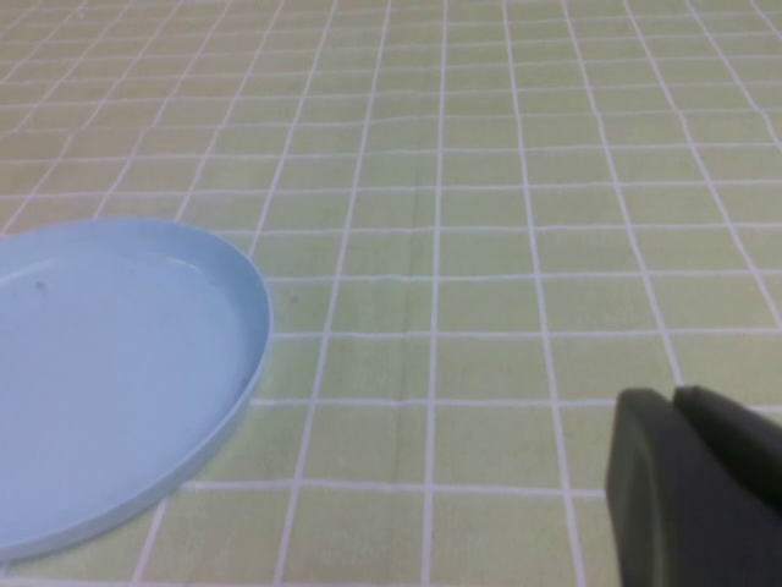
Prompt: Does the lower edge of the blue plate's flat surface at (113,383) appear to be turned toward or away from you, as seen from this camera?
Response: toward me

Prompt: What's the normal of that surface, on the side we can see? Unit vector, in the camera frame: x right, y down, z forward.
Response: x=-0.07, y=-0.75, z=-0.66

